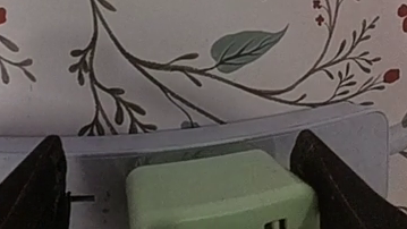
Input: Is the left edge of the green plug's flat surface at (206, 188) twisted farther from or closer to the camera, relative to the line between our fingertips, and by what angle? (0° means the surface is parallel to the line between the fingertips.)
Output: 2 degrees farther
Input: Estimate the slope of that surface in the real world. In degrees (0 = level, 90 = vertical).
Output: 85 degrees
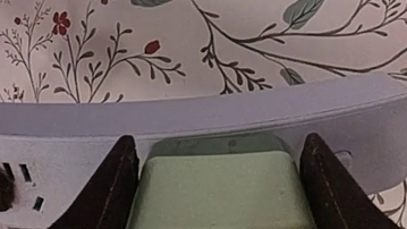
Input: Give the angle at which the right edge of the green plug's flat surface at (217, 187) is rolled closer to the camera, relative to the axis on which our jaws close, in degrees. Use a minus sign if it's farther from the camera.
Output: 2
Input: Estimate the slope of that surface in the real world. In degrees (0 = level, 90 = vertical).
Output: 64 degrees
